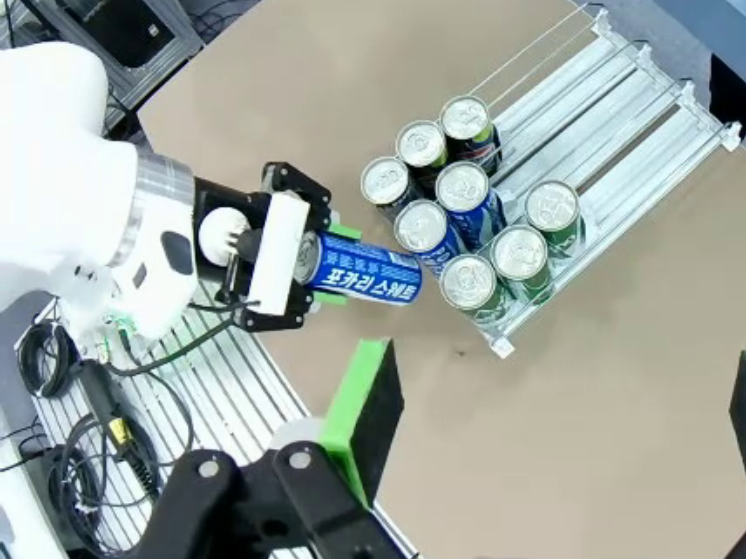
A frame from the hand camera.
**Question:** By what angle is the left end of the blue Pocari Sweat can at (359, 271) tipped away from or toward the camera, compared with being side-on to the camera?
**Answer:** 40 degrees toward.

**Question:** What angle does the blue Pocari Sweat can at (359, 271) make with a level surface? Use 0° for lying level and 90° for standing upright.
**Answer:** 62 degrees.

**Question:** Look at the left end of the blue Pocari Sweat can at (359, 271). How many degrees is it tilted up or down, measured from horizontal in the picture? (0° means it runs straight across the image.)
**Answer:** 15 degrees up.

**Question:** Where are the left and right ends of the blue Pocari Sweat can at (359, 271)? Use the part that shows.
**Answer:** (297, 254) and (420, 286)

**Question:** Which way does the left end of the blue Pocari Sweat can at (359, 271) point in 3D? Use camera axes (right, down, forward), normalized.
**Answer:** (-0.74, -0.18, -0.65)

